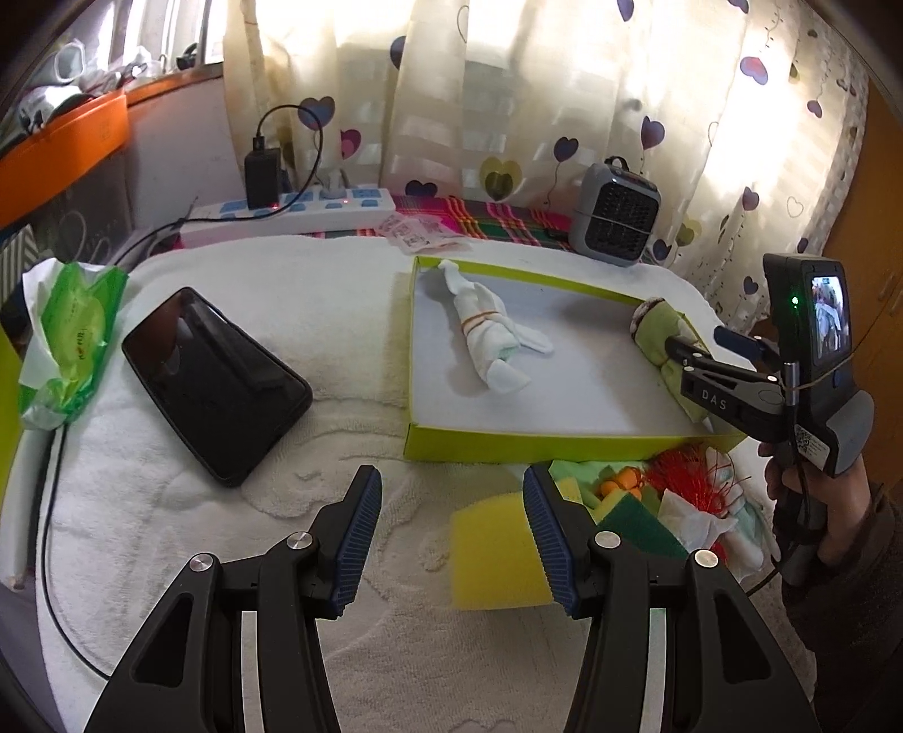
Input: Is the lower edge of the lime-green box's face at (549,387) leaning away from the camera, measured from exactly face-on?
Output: no
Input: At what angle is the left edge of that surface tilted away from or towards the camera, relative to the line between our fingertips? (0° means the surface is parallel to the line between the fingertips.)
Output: 10° towards
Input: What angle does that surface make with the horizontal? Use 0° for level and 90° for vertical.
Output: 0°
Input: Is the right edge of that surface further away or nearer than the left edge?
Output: further away
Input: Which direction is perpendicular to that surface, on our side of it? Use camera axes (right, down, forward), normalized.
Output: [0.19, -0.64, -0.74]
